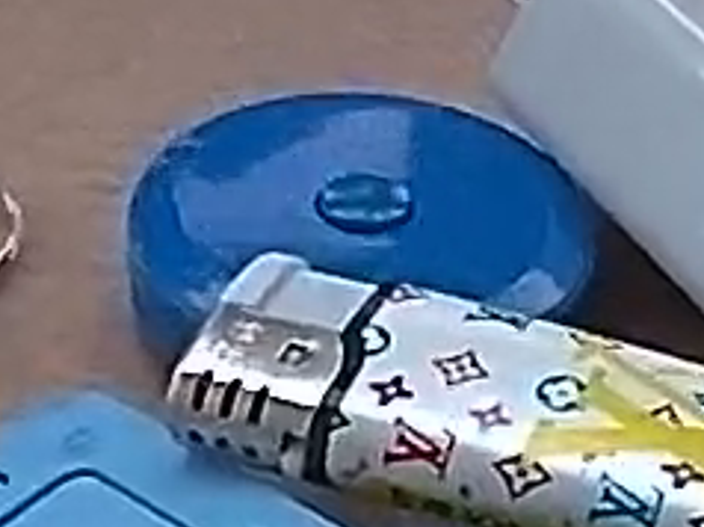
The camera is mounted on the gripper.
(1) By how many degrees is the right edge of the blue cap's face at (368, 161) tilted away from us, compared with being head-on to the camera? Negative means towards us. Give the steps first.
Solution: Normal (right, down, forward): [0.04, -0.78, -0.62]
Result: 4
